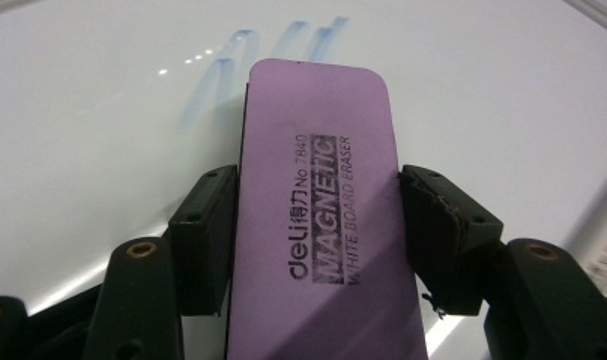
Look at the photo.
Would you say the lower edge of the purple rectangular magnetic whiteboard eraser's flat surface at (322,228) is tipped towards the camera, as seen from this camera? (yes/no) Yes
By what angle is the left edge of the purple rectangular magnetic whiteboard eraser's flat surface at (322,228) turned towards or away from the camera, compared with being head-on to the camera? Towards the camera by 13°
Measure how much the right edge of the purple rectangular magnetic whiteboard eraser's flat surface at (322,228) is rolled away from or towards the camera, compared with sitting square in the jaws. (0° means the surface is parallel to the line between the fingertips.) Away from the camera by 7°
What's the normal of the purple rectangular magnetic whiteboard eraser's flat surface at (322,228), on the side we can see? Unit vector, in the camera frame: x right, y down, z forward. [0.16, -0.42, -0.90]
